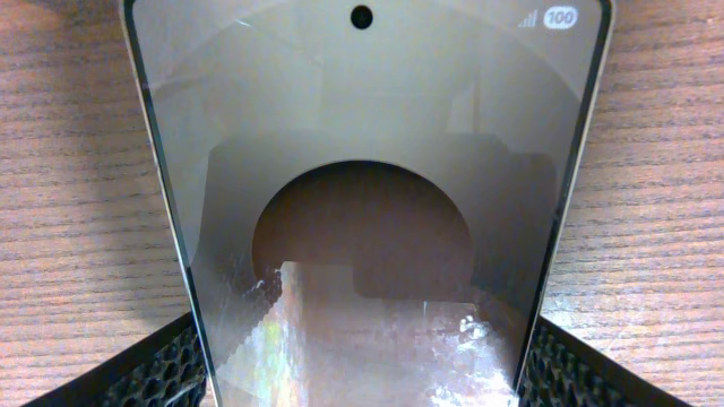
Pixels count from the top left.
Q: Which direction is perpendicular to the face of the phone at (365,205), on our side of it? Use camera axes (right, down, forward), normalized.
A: (0.00, 0.40, -0.92)
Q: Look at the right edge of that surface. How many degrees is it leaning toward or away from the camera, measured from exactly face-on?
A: 0°.
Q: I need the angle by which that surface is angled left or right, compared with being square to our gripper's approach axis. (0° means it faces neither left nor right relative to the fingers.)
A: 0°.
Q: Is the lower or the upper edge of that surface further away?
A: Lower.
